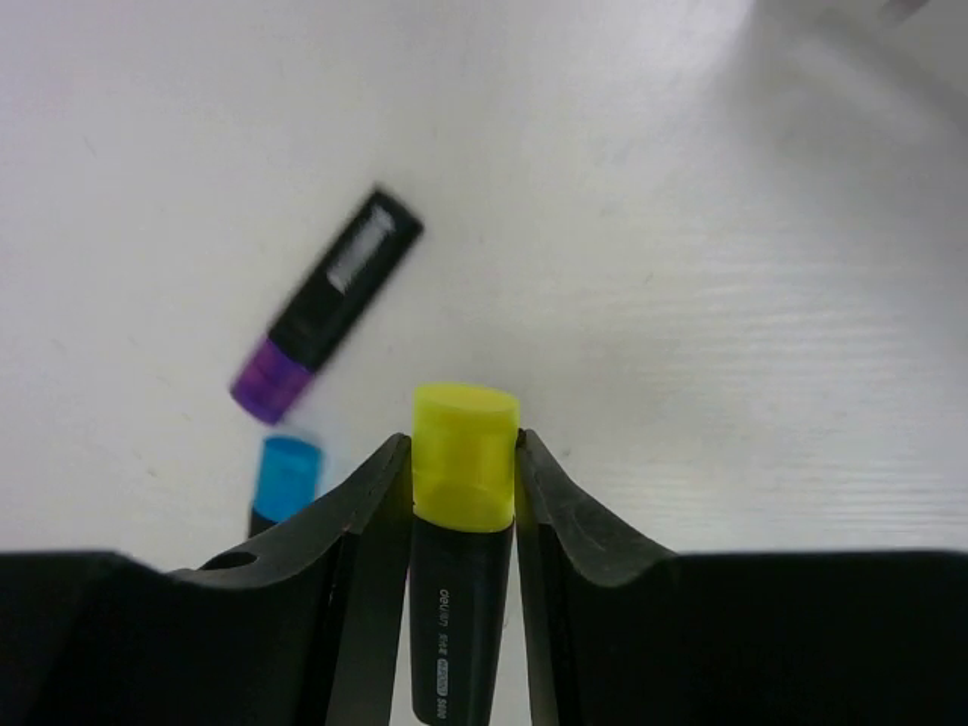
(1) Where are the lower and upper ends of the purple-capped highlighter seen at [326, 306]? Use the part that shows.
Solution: [249, 412] and [401, 204]
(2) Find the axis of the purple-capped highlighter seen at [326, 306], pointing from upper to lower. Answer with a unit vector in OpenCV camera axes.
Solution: [-0.63, 0.73, 0.27]
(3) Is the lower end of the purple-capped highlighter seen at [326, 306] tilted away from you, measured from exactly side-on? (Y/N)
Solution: Y
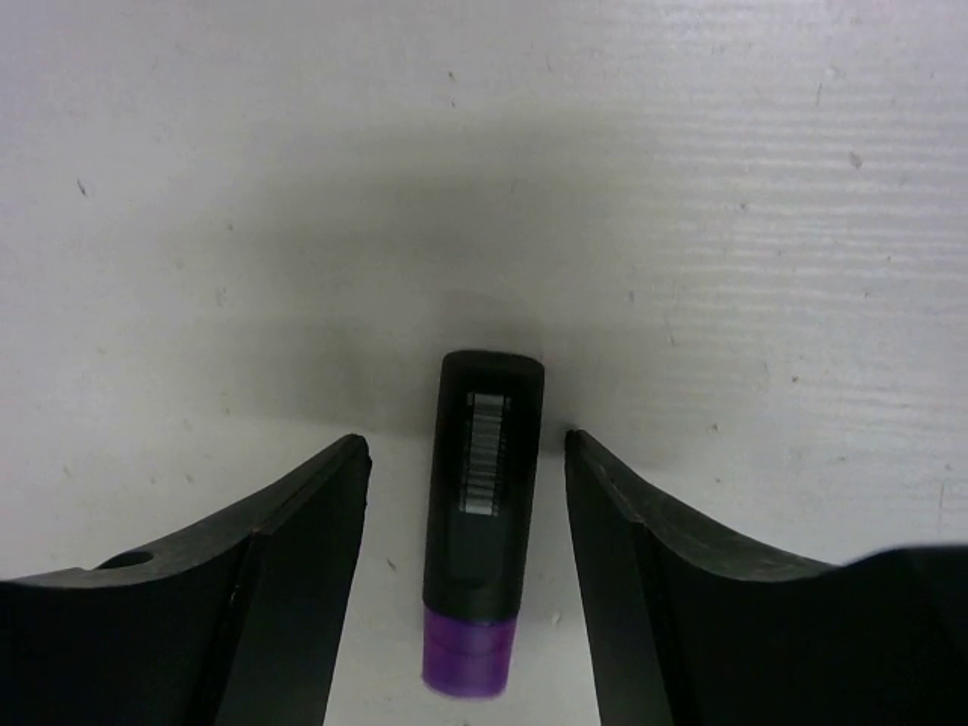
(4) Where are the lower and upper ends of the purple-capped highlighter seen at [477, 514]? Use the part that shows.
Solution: [462, 697] and [491, 352]
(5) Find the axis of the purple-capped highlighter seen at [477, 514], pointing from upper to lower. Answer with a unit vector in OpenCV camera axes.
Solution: [-0.08, 0.96, 0.27]
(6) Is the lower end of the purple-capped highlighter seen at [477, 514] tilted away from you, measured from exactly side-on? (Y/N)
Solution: Y
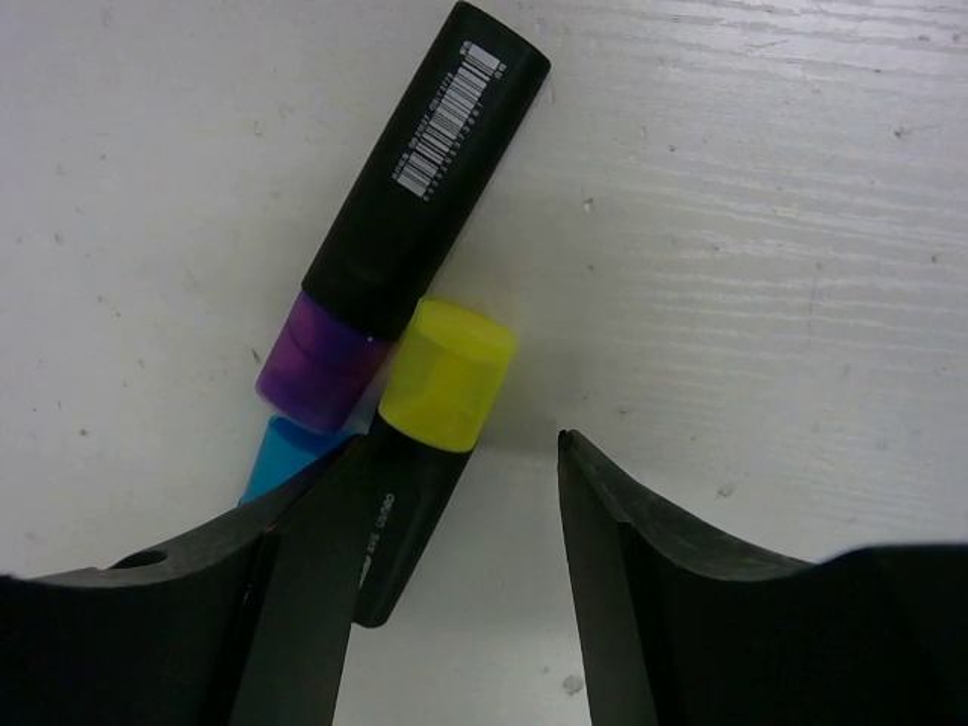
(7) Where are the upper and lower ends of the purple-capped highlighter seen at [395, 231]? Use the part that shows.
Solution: [507, 28] and [292, 419]
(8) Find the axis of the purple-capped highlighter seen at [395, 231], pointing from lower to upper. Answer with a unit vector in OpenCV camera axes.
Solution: [0.52, -0.78, -0.34]
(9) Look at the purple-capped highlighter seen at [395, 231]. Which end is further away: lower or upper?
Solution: Lower
